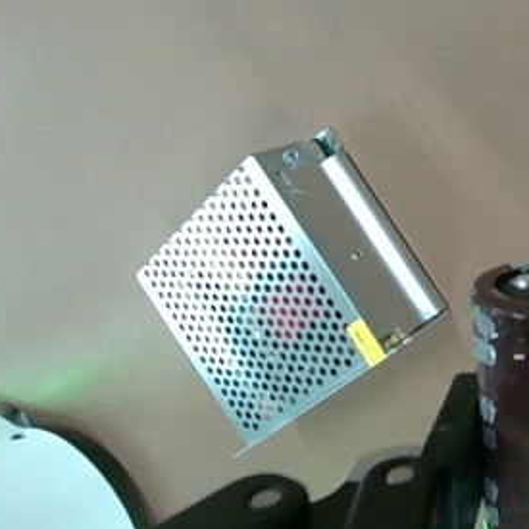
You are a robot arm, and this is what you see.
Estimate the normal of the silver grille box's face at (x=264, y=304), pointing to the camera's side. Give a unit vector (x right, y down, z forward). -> [-0.71, 0.34, -0.62]
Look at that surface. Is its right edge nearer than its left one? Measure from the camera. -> Yep
